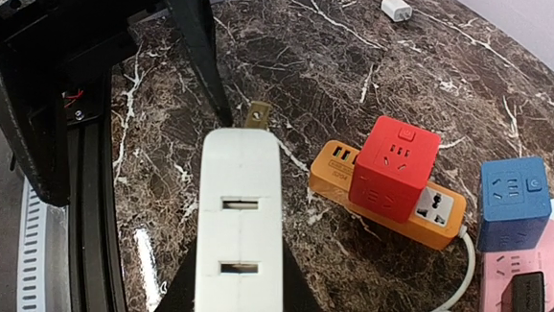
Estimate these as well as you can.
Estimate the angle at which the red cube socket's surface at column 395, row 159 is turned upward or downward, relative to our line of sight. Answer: Up by 37°.
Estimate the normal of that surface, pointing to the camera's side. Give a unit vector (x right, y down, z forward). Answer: [-0.06, -0.59, -0.80]
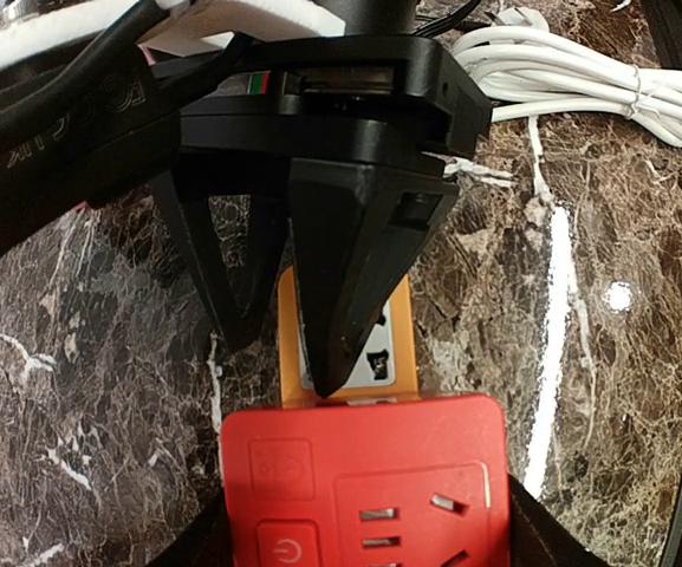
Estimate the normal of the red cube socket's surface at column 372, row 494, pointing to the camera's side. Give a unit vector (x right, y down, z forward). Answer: [-0.06, -0.28, -0.96]
